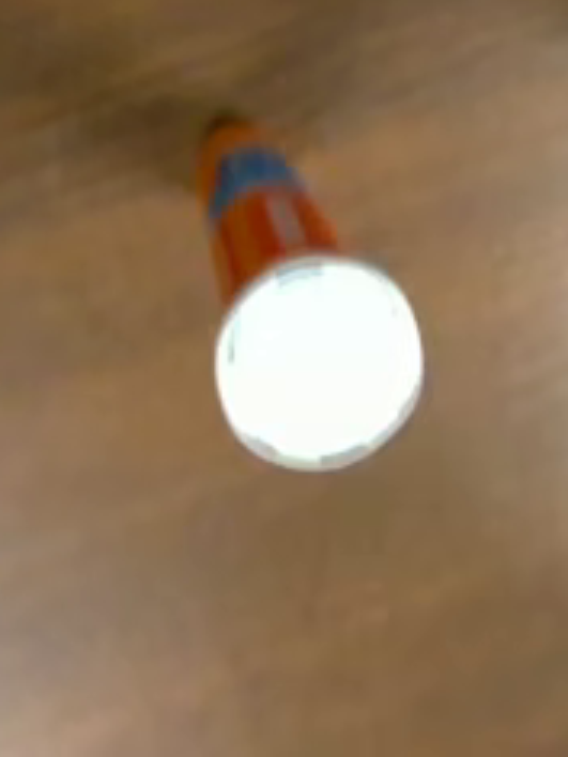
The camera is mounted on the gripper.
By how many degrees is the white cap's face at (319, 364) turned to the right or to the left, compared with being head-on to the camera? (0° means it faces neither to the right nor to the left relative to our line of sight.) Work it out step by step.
Normal (right, down, forward): (0.14, 0.39, -0.91)
Result: 11° right.
